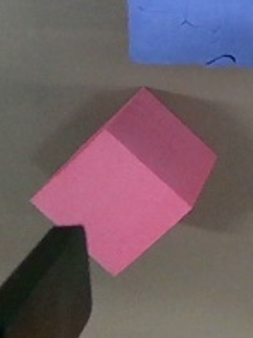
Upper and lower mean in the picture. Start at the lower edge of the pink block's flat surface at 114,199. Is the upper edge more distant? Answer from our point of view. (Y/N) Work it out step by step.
Normal (right, down, forward): [-0.32, 0.42, -0.85]
Result: N
